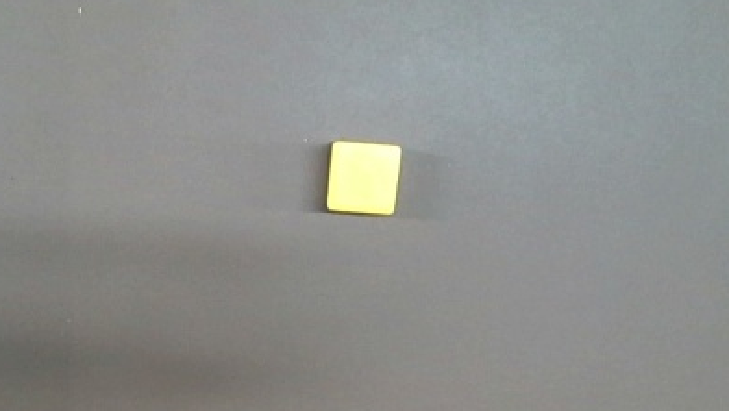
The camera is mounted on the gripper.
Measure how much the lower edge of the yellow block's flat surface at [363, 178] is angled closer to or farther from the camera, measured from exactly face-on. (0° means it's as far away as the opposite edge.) farther from the camera by 1°
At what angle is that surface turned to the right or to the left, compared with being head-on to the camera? to the right by 2°
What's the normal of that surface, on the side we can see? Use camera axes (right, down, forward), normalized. [0.04, 0.05, -1.00]
